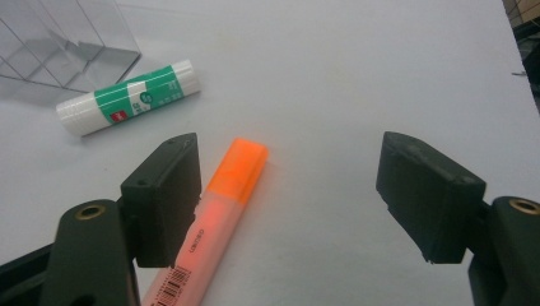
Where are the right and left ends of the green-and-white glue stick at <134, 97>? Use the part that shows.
<195, 73> and <63, 124>
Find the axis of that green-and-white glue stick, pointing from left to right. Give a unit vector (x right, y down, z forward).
x=0.88, y=-0.42, z=0.22
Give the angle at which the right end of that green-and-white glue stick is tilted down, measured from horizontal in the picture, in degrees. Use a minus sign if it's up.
-21
